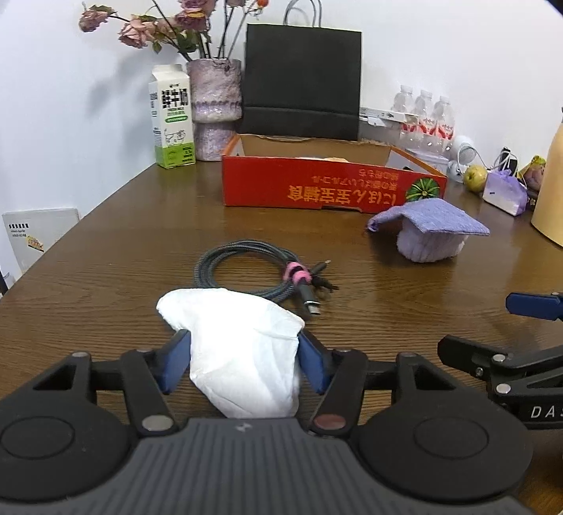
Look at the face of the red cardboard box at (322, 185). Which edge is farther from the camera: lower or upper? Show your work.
Normal (right, down, forward): (0.03, 0.56, -0.83)
Result: lower
